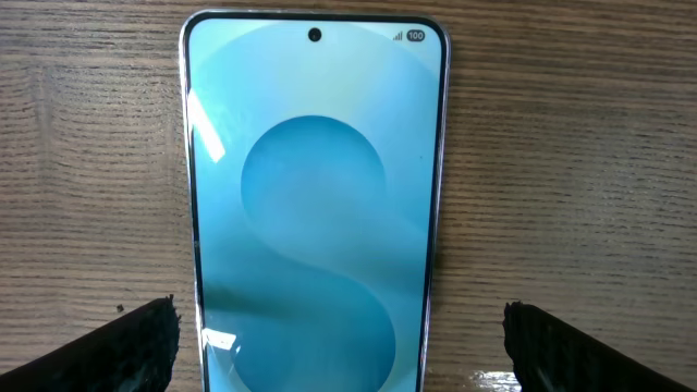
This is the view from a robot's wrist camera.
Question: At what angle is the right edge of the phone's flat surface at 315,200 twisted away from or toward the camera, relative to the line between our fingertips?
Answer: 1° away

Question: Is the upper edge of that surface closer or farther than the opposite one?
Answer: closer

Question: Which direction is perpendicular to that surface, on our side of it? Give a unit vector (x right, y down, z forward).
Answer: (0.01, 0.19, -0.98)

